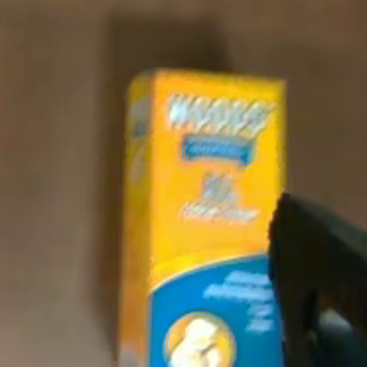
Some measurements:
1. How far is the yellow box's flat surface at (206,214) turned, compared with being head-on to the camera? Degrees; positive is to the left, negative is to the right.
-21
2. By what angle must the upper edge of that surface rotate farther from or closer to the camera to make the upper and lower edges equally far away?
Turn it 4° farther from the camera
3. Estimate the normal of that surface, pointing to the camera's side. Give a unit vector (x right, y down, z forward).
[0.32, 0.03, -0.95]
